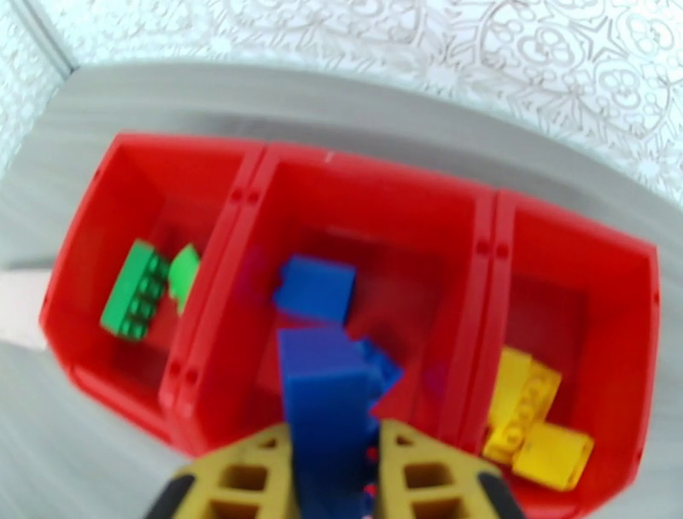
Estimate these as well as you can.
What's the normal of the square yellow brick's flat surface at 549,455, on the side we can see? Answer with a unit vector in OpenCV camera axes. x=-0.71, y=-0.49, z=-0.51
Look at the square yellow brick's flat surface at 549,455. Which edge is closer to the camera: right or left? the right edge
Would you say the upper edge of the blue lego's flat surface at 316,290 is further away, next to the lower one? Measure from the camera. yep
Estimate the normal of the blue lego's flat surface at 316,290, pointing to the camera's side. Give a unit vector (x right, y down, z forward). x=-0.06, y=-0.33, z=-0.94
